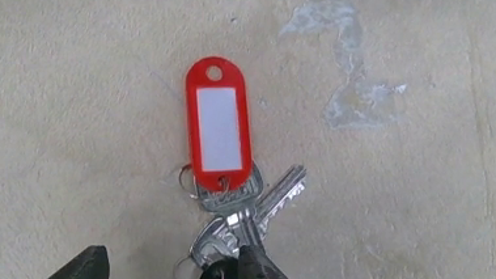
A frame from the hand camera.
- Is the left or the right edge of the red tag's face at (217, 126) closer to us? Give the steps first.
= Normal (right, down, forward): [0.28, -0.19, -0.94]
Result: left
